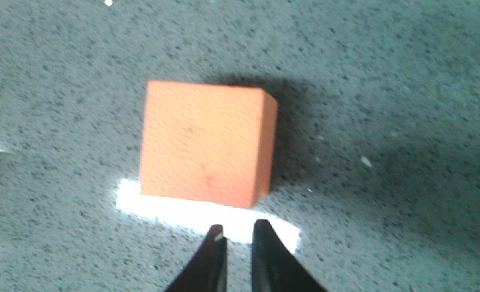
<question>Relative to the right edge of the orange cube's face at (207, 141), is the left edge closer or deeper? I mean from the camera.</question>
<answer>deeper</answer>
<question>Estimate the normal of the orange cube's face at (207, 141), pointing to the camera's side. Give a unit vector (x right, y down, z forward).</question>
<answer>x=-0.21, y=0.00, z=-0.98</answer>
